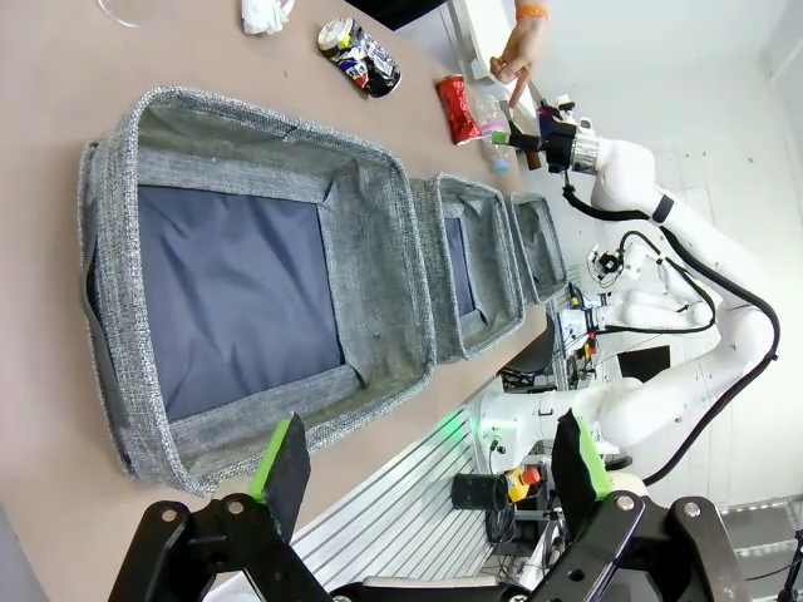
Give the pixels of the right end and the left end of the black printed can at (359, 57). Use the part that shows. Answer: (393, 89) and (325, 26)
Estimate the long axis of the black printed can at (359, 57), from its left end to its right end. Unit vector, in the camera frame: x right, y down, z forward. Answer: [0.57, 0.28, 0.77]
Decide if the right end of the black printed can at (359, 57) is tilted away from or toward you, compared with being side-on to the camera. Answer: away
